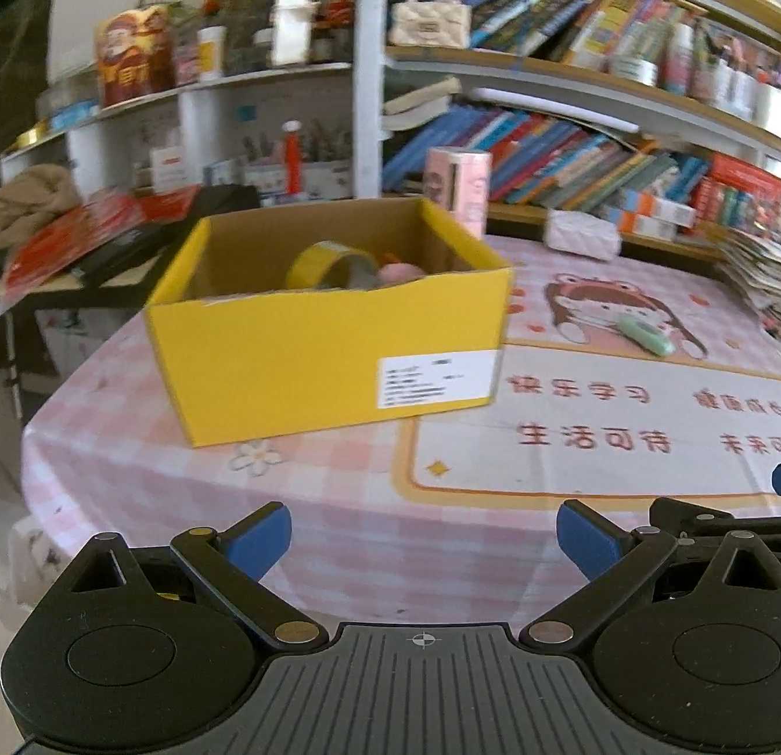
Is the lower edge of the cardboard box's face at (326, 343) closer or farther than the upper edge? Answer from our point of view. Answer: Farther
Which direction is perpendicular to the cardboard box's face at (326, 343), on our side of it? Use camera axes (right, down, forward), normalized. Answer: [0.22, 0.59, -0.78]
